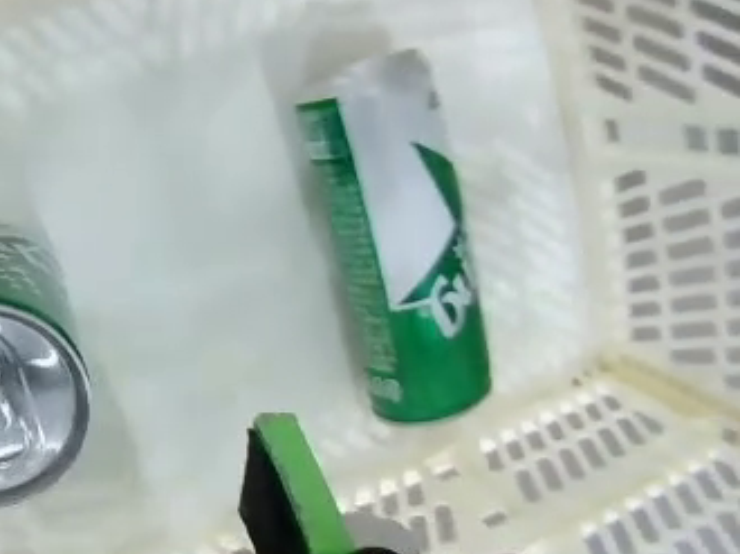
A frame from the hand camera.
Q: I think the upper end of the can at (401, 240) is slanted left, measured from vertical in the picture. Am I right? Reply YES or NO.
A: YES
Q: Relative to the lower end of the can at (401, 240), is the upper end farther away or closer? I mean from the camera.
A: Closer.
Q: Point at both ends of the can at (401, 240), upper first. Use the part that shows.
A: (356, 63) and (434, 419)
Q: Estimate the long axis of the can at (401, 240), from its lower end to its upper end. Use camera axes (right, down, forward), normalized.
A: [-0.22, -0.93, -0.30]
